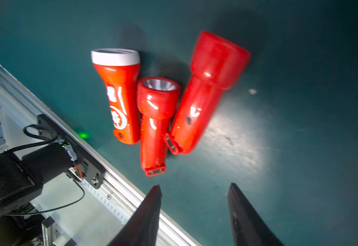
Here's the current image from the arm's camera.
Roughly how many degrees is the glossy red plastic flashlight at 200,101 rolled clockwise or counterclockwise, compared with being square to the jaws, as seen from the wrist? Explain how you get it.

Ends: lower 176,155; upper 226,40
Axis, upper to lower (right, down, forward): [-0.32, 0.78, 0.55]
Fingers: [0.08, -0.47, 0.88]
Result: 21° clockwise

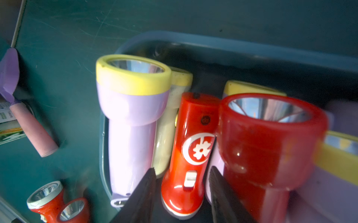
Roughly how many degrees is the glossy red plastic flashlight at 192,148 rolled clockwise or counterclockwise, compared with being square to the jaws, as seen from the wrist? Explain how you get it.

Ends: upper 204,94; lower 176,218
Axis, lower to upper (right, down, forward): [0.17, -0.94, -0.30]
Fingers: [0.00, -0.47, 0.88]
Result: 10° clockwise

